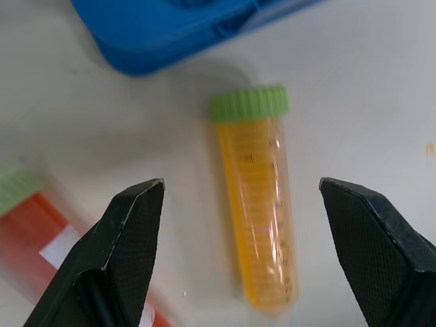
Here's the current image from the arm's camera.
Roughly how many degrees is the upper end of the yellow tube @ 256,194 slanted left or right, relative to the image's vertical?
left by 7°
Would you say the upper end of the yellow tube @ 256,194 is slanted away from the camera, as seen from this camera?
no
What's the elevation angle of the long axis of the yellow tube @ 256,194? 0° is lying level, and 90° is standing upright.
3°
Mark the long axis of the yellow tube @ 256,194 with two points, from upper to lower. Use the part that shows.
243,90 and 270,309
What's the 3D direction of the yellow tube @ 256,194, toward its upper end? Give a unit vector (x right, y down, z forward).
[-0.15, -0.96, -0.25]
